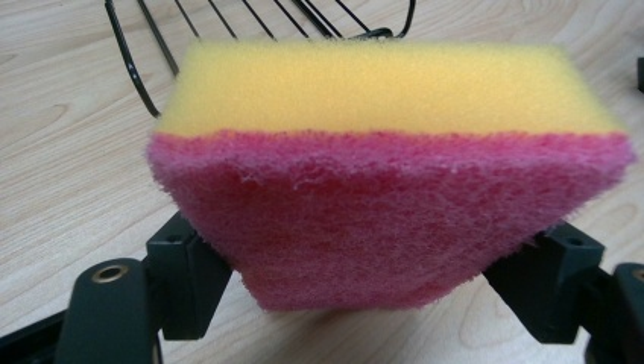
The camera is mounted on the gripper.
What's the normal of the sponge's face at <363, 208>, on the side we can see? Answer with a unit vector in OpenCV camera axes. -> [0.02, 0.86, -0.51]
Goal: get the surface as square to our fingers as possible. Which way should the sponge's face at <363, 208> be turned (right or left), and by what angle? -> turn it 2° left
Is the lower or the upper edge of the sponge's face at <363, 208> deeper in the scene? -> lower
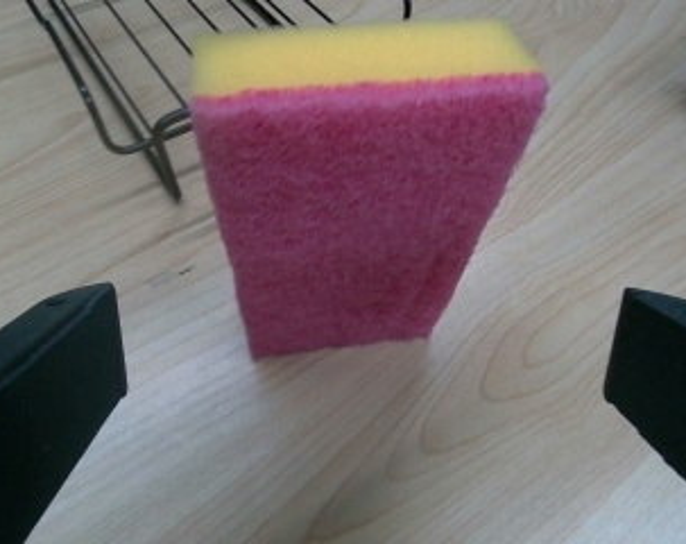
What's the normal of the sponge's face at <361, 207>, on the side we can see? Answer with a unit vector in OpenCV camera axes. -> [0.16, 0.84, -0.51]
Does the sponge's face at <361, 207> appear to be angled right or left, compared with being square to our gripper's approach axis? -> right
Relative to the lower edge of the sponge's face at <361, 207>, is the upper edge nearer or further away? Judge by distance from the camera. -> nearer
